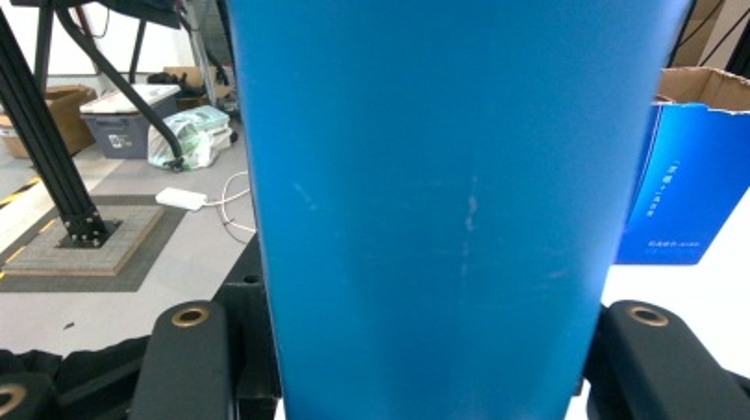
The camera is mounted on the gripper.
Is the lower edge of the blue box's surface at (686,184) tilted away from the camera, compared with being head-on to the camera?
yes

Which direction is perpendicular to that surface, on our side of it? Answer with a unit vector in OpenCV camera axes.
(-0.01, 0.57, -0.82)

